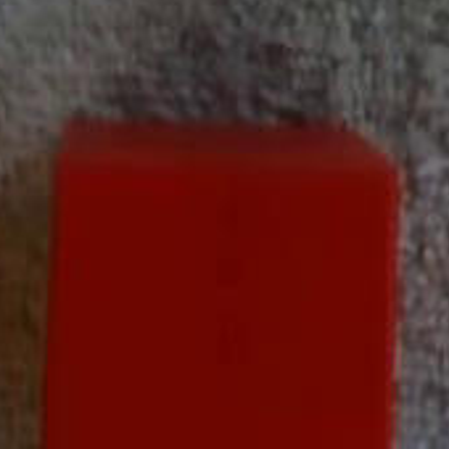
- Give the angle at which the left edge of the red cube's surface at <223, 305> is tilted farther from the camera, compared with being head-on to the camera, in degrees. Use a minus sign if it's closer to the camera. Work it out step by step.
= Normal (right, down, forward): (0.07, 0.12, -0.99)
Result: -4
